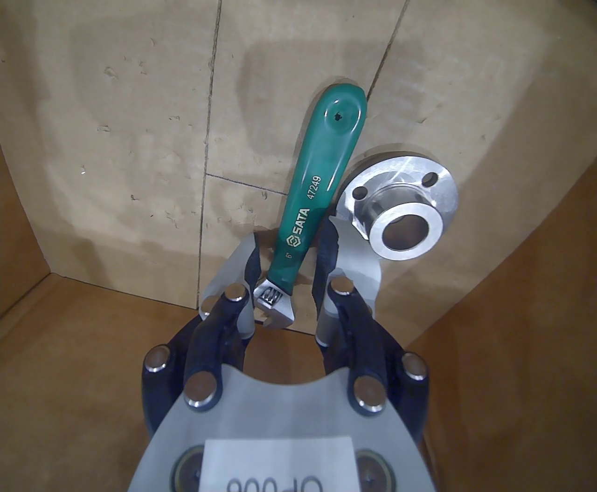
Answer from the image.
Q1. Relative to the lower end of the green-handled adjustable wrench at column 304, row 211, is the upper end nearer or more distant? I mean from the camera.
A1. nearer

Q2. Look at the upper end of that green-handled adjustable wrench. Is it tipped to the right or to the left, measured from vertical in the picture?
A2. to the right

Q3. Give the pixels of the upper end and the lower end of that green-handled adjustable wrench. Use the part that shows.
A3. column 351, row 84 and column 262, row 324

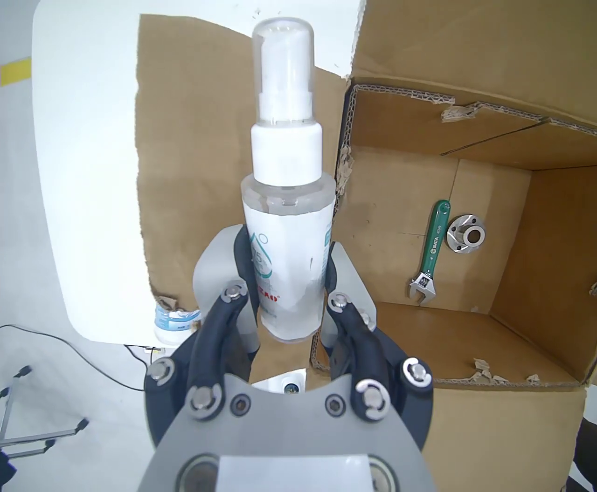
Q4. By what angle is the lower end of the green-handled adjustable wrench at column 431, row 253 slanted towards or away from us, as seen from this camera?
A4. 7 deg away from us

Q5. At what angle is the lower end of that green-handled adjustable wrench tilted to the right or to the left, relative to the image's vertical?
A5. 13 deg to the left

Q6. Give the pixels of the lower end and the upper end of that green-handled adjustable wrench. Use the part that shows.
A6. column 418, row 304 and column 443, row 199

